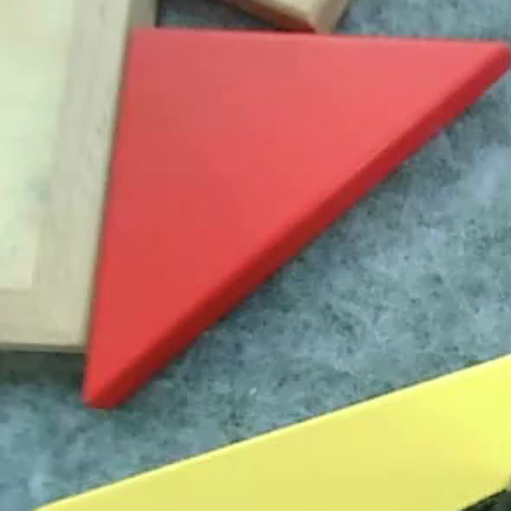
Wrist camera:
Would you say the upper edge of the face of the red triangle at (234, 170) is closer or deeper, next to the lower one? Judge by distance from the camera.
Deeper
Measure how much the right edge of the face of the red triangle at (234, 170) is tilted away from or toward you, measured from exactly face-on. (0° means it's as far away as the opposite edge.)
Toward me by 24 deg
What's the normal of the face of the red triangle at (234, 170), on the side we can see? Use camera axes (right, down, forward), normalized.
[-0.38, -0.26, -0.89]
